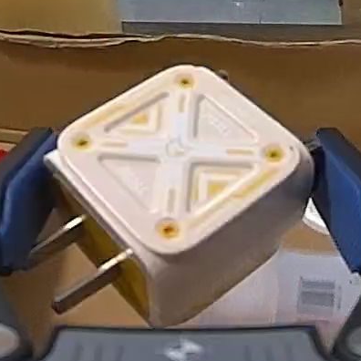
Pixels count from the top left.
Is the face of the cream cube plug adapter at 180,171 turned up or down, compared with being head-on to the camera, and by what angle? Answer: Up by 38°
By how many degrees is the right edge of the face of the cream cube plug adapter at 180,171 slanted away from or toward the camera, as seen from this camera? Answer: 0°
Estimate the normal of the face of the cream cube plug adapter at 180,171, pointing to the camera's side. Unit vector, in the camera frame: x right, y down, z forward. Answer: (0.00, -0.61, -0.79)
